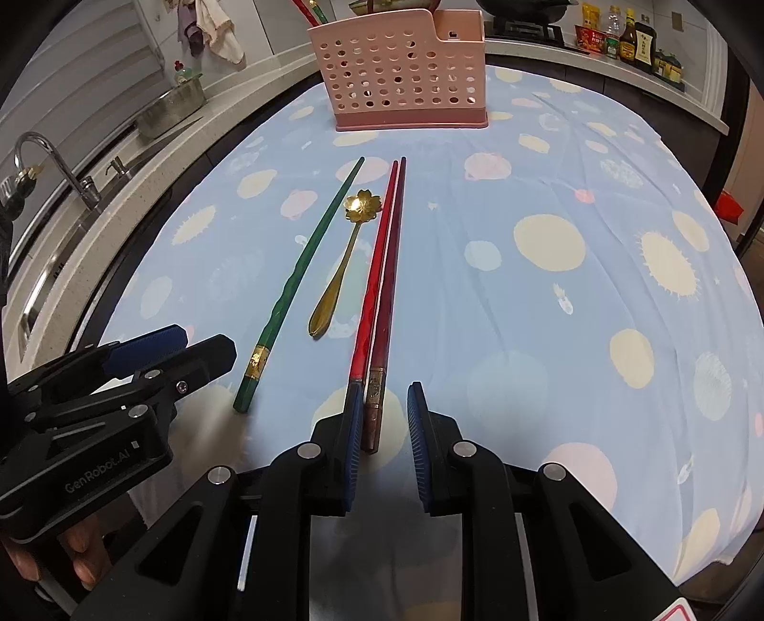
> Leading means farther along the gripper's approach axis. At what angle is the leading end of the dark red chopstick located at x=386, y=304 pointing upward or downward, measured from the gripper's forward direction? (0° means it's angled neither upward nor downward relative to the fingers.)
45 degrees up.
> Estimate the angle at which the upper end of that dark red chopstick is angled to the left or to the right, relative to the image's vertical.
7 degrees right.
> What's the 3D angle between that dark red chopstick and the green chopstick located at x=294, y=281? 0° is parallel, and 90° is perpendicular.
8 degrees.
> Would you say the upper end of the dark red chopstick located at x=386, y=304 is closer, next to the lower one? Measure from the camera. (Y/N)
N
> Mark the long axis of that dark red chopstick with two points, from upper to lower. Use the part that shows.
x=404, y=157 and x=368, y=452
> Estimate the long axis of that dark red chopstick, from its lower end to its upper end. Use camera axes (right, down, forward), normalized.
x=0.11, y=-0.84, z=0.53
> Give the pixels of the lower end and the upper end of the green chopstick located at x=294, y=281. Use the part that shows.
x=239, y=412 and x=363, y=157
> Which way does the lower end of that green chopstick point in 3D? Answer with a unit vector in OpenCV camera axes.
x=-0.24, y=0.83, z=-0.50
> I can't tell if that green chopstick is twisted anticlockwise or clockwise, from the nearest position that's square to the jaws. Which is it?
Clockwise.
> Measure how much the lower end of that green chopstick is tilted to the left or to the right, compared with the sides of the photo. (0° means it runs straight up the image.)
26 degrees left.
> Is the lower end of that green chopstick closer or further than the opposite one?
Closer.
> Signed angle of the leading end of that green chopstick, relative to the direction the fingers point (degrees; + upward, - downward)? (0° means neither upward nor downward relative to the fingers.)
46
